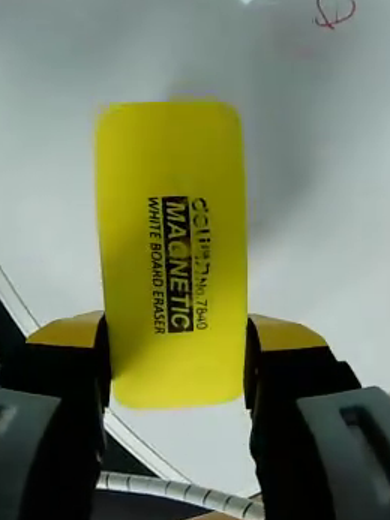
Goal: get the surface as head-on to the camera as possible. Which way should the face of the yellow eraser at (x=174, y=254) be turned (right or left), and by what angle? Turn it left by 3 degrees
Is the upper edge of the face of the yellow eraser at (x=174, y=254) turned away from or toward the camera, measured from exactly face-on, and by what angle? Toward by 7 degrees
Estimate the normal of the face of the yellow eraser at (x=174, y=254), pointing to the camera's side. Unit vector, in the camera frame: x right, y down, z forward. (0.12, 0.15, -0.98)
